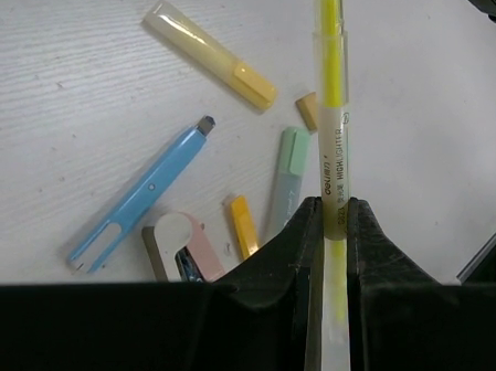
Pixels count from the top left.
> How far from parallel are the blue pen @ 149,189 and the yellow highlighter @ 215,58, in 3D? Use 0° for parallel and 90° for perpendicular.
81°.
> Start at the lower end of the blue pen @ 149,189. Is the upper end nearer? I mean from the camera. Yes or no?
No.
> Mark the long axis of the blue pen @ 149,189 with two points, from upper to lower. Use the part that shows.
212,118 and 78,269
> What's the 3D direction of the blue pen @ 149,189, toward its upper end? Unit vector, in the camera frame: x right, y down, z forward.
x=0.53, y=-0.75, z=0.40
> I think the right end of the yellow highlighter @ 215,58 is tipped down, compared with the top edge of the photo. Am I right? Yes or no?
Yes.
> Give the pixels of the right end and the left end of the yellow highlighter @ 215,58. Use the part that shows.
273,102 and 151,8
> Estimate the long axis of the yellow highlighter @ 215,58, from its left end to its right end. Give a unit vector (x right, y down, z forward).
x=0.79, y=0.52, z=0.32
